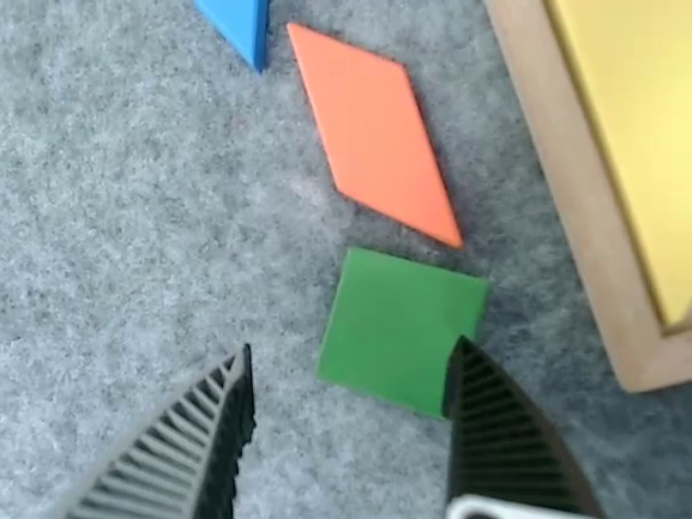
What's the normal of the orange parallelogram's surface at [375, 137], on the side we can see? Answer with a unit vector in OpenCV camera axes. [-0.22, -0.07, -0.97]
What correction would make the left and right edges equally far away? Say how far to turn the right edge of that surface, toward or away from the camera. Turn it 10° away from the camera
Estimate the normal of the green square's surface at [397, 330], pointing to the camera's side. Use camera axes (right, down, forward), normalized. [-0.19, -0.05, -0.98]
